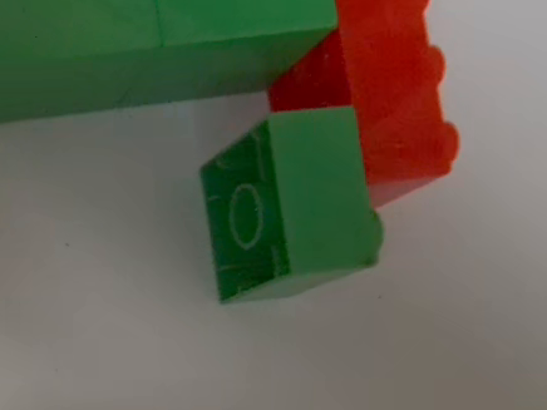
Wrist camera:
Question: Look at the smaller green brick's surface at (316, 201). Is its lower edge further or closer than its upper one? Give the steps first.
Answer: Normal (right, down, forward): (0.44, -0.28, -0.86)
Result: closer

